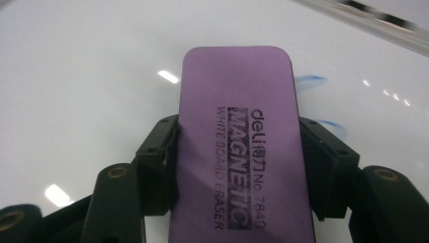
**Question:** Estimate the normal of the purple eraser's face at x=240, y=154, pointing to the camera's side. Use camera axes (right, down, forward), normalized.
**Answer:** x=-0.05, y=-0.28, z=-0.96

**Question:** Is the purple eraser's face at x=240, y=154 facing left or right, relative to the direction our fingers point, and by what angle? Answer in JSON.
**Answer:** {"direction": "left", "degrees": 4}

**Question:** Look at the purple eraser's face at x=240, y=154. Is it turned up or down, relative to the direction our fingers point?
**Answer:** up

